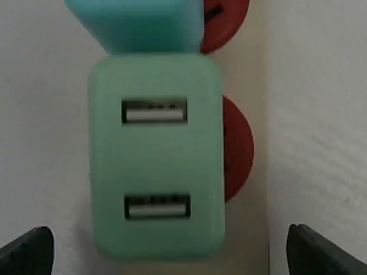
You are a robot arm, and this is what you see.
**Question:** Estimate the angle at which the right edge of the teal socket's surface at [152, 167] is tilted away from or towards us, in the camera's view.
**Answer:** 5 degrees towards

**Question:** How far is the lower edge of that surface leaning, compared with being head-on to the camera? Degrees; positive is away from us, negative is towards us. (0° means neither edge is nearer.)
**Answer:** 3

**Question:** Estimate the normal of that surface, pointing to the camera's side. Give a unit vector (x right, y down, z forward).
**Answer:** [-0.02, -0.01, -1.00]

